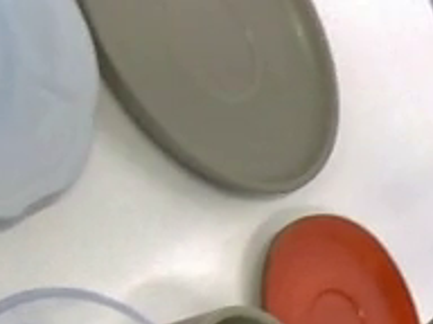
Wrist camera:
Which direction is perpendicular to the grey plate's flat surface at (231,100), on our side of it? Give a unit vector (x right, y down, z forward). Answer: [0.65, -0.30, -0.69]
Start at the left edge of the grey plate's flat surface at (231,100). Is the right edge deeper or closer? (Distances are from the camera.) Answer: Deeper
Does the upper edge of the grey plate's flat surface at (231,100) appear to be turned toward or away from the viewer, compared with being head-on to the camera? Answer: Away
